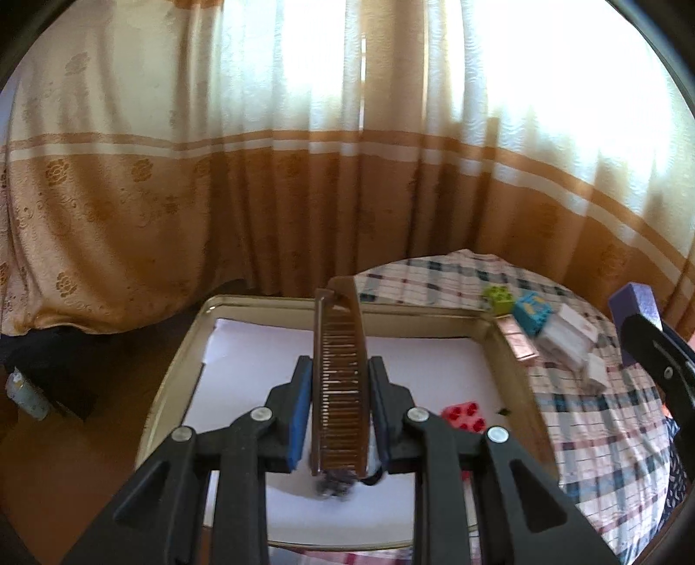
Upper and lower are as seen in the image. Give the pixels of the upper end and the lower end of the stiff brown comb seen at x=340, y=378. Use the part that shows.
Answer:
x=336, y=277 and x=344, y=479
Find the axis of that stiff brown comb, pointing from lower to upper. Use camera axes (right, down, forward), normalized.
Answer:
(-0.05, -0.79, 0.61)
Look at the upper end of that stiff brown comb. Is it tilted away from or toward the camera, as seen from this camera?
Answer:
Away.
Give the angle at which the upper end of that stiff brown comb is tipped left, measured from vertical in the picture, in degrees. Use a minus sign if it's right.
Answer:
2
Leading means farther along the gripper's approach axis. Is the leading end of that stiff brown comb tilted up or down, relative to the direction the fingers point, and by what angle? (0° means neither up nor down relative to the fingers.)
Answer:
40 degrees up.
